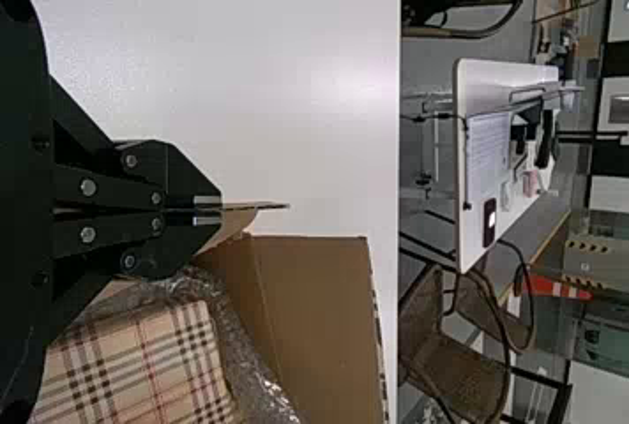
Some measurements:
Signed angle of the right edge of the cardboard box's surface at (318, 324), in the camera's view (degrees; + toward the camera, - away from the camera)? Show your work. Normal (right, down, forward): (-0.36, 0.21, -0.91)
Result: 22
